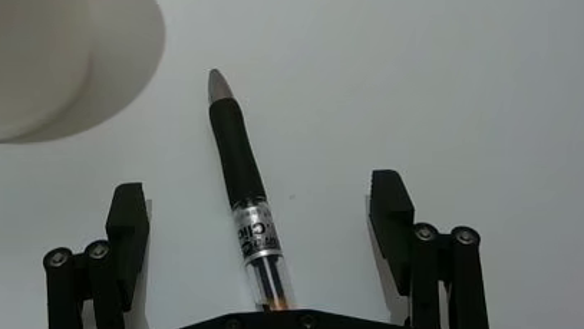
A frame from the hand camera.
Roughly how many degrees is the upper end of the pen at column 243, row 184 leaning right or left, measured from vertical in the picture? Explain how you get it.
Ends: upper column 212, row 70; lower column 278, row 311
Result: 15° left
